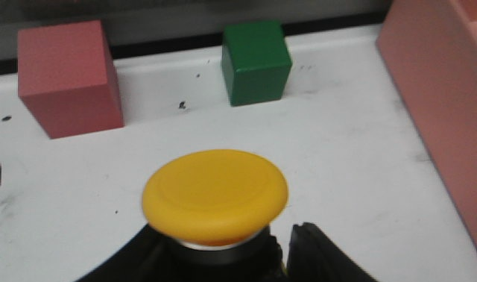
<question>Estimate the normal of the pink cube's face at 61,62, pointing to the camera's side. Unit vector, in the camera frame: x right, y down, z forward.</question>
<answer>(0.07, -0.47, -0.88)</answer>
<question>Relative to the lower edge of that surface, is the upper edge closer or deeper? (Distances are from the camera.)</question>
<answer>deeper</answer>
